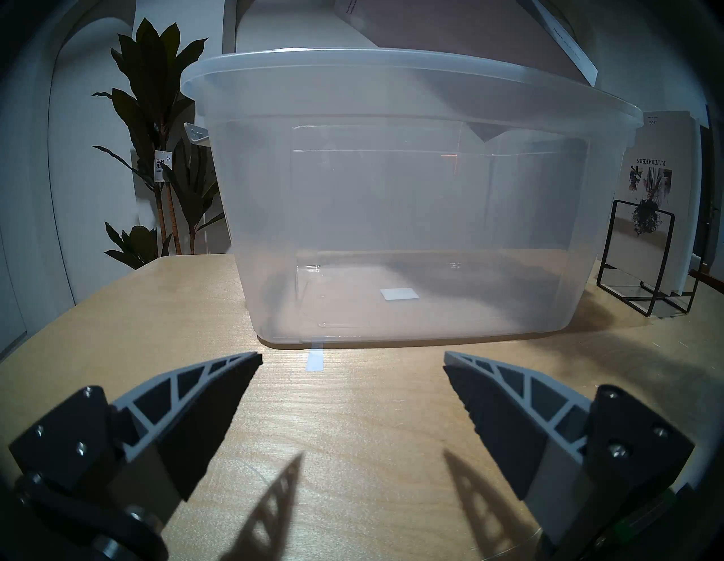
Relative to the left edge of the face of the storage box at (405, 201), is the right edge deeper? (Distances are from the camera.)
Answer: yes
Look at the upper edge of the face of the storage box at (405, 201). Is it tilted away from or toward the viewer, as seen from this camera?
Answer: toward
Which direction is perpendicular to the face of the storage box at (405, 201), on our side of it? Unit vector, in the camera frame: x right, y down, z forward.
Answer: (0.08, 0.47, -0.88)
